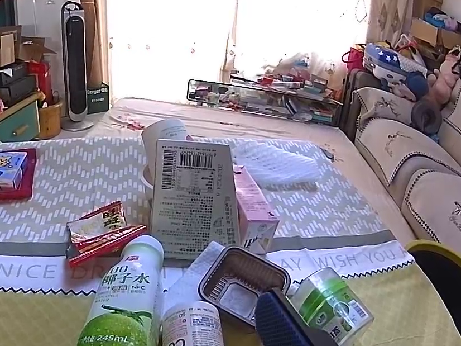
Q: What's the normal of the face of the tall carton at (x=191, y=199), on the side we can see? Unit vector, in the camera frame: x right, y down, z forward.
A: (0.22, 0.06, -0.97)
